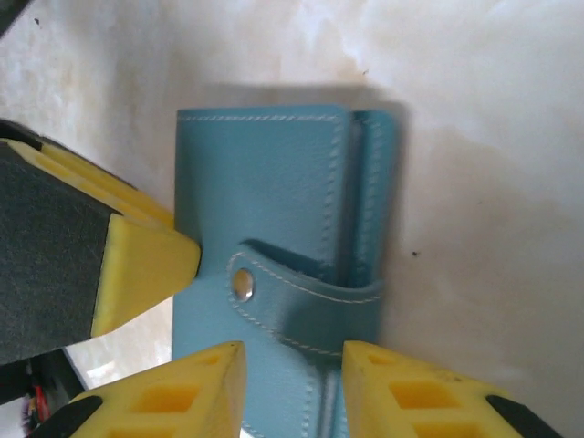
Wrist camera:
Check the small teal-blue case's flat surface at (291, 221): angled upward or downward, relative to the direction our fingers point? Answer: up
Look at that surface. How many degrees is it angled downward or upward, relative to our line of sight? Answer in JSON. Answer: {"direction": "down", "degrees": 6}
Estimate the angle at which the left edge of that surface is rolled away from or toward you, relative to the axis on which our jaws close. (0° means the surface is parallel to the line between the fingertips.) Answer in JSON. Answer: {"direction": "away", "degrees": 39}
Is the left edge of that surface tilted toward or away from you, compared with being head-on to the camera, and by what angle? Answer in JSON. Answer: {"direction": "away", "degrees": 39}
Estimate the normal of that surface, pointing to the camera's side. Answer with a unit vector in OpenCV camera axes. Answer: (-0.63, 0.08, -0.78)
